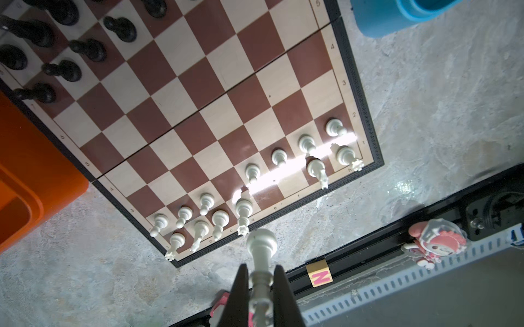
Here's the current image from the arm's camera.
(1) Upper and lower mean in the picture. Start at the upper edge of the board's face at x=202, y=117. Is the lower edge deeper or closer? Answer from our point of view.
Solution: deeper
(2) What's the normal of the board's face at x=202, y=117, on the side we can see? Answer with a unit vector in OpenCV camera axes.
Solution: (0.05, 0.37, -0.93)
